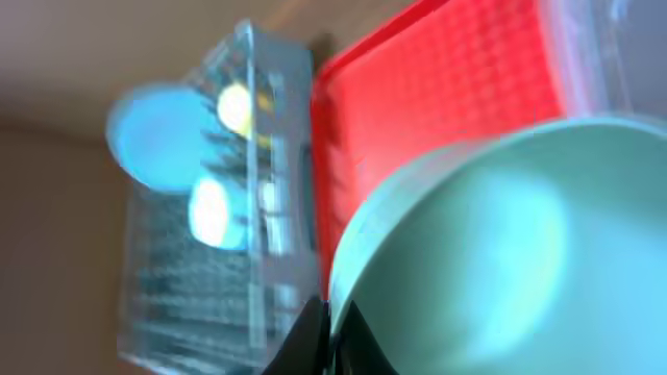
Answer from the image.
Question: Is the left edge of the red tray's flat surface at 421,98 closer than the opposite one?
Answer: No

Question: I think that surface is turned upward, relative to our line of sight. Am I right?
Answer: Yes

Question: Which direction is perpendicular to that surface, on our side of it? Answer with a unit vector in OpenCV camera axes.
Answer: x=-0.71, y=-0.12, z=-0.70

